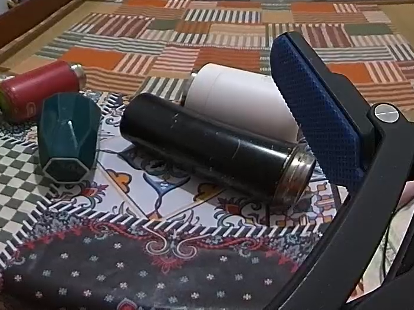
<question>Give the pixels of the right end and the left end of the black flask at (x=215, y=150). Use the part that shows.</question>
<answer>(x=307, y=183) and (x=124, y=108)</answer>
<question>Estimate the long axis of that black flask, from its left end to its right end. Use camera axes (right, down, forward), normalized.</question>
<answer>(0.84, 0.40, -0.37)</answer>
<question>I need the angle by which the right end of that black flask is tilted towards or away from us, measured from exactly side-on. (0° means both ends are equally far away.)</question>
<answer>Towards by 23 deg.</answer>
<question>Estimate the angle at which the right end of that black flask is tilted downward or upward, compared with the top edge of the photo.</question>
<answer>Down by 22 deg.</answer>
